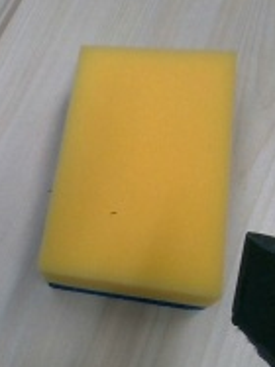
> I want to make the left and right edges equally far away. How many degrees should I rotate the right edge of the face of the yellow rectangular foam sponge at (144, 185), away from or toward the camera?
Turn it 5 deg toward the camera.
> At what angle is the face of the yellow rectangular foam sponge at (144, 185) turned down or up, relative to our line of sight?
24 deg up.
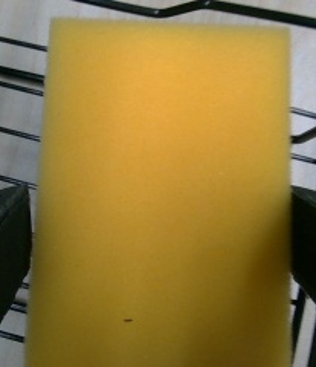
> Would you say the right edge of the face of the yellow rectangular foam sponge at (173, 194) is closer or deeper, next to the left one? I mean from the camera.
Deeper.
